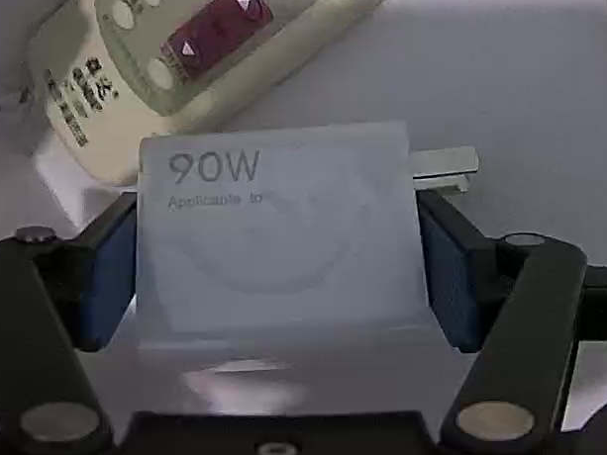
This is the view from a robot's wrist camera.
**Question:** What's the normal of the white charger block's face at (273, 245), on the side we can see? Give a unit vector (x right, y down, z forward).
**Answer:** (-0.01, -0.20, -0.98)

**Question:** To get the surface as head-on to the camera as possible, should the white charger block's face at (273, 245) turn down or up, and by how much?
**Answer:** Turn it down by 10 degrees.

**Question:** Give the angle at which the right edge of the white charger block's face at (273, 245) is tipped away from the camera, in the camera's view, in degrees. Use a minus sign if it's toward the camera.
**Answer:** -3

